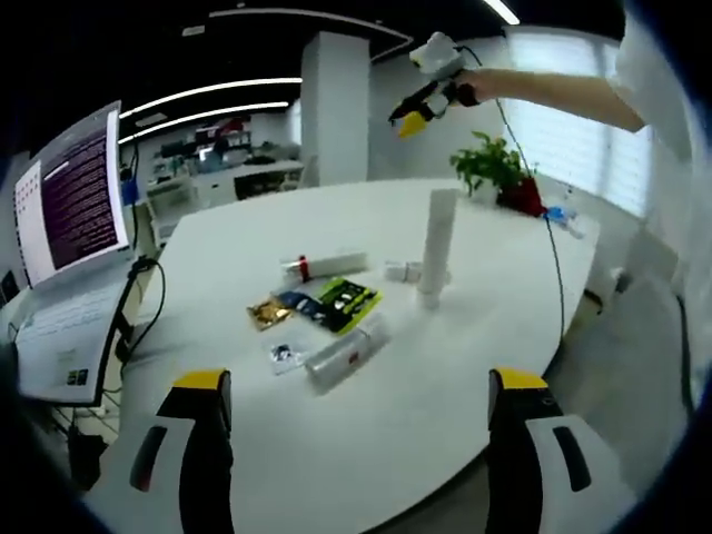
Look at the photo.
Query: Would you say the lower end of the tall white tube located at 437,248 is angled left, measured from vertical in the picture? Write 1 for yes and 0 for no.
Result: 1
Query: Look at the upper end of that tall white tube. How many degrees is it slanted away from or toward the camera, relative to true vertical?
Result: Away by 2°.
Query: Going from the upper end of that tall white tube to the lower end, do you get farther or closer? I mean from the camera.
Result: Farther.
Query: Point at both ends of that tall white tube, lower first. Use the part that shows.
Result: 426,308 and 444,188
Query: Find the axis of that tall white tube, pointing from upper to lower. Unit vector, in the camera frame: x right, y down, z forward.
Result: x=0.01, y=0.88, z=0.48
